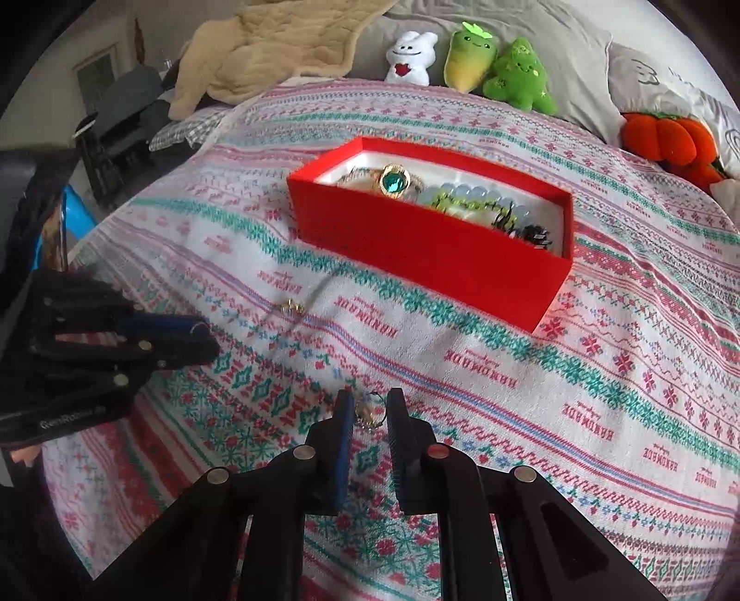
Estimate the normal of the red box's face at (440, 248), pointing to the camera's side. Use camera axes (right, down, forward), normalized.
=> x=-0.53, y=0.66, z=-0.54
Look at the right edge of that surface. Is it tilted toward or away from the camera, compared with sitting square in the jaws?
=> toward
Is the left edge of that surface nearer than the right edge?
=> no
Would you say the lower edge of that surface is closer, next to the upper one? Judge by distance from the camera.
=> no
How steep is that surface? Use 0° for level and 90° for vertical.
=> 86°
